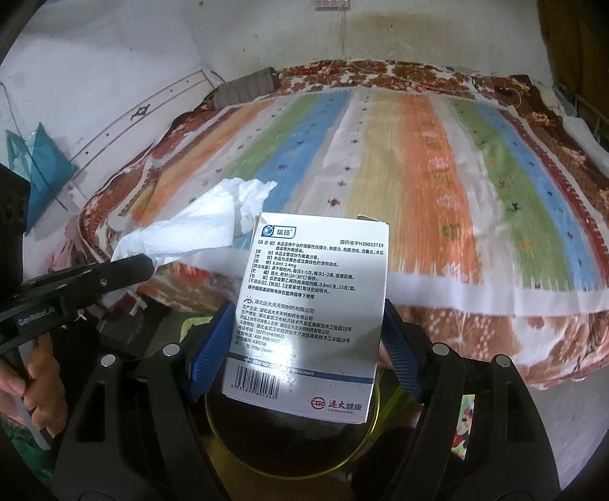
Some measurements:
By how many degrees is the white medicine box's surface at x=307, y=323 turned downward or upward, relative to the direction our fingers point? Upward by 37 degrees
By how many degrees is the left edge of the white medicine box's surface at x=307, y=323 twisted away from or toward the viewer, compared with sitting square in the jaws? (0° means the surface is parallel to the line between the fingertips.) Away from the viewer by 8 degrees
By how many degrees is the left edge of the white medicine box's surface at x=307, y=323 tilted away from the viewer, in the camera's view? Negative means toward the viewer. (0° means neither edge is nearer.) 8
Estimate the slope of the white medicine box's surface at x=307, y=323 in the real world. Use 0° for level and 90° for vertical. 18 degrees
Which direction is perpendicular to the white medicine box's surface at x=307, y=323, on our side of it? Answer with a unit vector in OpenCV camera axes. (-0.14, -0.35, -0.93)
